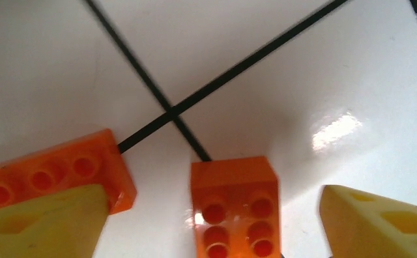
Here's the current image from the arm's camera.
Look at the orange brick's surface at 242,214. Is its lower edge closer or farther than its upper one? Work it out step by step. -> Normal (right, down, forward): (0.03, 0.28, -0.96)
Result: farther
